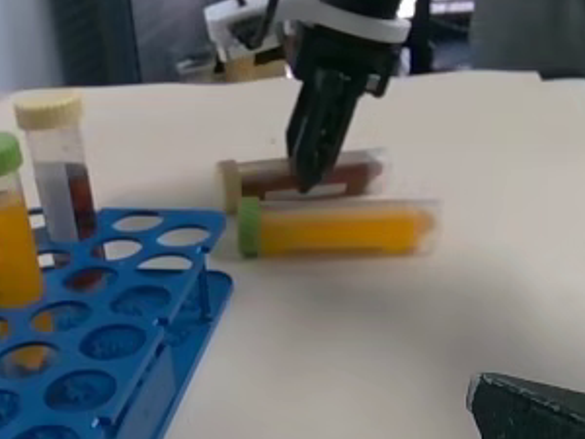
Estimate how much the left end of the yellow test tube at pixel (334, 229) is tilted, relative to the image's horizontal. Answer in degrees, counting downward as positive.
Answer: 2
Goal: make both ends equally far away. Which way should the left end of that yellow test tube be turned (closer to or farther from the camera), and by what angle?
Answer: turn it farther from the camera by 4°
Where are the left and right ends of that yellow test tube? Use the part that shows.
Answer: (238, 233) and (435, 226)
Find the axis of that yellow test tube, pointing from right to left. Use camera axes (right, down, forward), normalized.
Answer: [-1.00, 0.03, -0.02]
